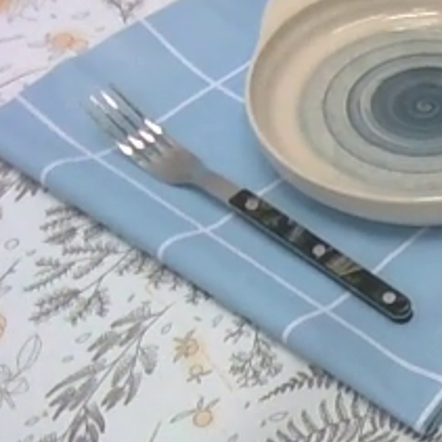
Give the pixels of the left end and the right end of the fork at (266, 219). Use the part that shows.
(85, 105) and (414, 313)

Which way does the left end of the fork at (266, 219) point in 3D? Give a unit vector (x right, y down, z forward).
x=-0.61, y=-0.39, z=0.69

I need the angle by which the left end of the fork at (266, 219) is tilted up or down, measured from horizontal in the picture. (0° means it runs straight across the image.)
32° up

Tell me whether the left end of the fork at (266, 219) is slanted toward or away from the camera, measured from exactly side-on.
away from the camera

